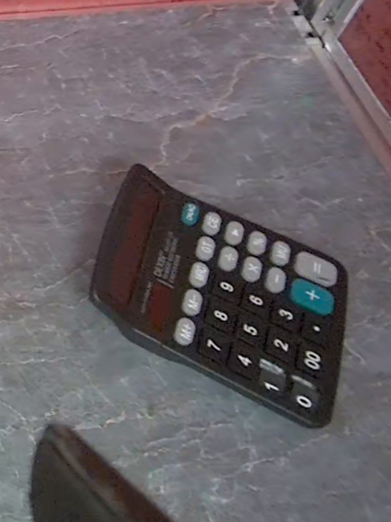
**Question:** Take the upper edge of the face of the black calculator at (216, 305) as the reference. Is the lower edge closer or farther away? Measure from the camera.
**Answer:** closer

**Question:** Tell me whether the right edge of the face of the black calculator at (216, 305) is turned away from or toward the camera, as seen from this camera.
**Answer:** away from the camera

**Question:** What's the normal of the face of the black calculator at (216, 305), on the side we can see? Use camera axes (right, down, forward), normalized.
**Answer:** [0.44, -0.43, -0.79]

